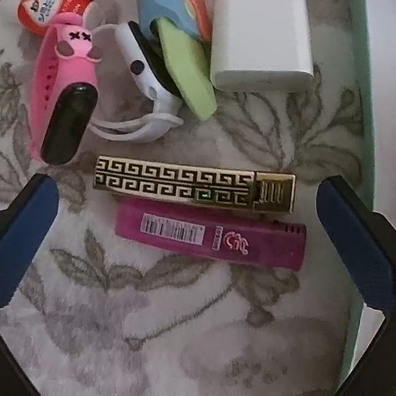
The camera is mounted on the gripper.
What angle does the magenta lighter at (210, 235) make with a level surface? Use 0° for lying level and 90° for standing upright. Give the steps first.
Ends: right (305, 249); left (117, 212)
Axis, left to right (right, down, forward): [0.97, 0.20, -0.14]
Up: [-0.15, 0.03, -0.99]
Result: 0°.

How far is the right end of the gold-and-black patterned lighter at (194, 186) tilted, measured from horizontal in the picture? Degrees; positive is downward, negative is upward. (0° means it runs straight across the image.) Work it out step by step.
Ends: right (294, 195); left (94, 170)
Result: 7

